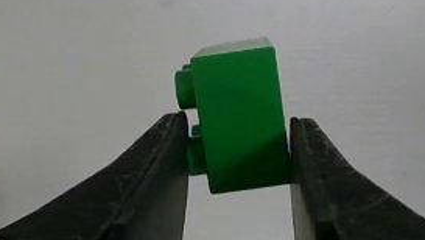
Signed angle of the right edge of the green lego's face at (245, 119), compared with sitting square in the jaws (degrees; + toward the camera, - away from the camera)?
0
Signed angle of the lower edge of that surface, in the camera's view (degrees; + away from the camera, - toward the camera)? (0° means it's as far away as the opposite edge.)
7
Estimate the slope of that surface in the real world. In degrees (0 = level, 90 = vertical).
16°
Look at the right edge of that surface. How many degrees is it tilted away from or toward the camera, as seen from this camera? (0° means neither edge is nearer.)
1° toward
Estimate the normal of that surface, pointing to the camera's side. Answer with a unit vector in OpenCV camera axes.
[-0.08, 0.12, -0.99]
